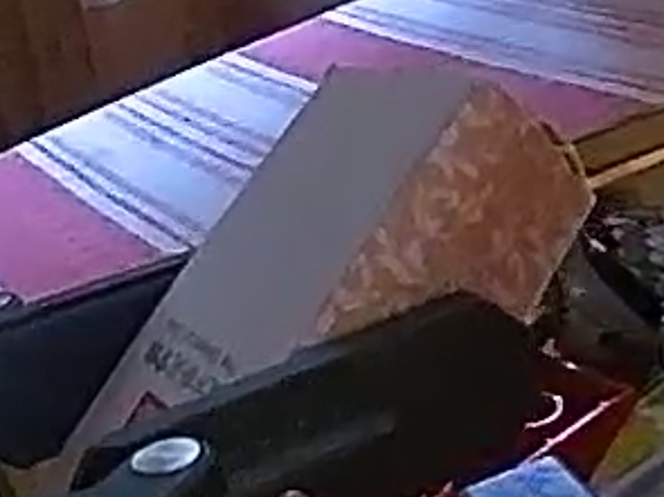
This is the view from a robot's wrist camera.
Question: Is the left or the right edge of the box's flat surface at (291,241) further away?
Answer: left

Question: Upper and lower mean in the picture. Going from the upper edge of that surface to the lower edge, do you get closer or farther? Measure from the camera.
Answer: closer

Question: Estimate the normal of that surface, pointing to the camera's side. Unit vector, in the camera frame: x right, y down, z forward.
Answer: x=-0.68, y=-0.57, z=-0.46

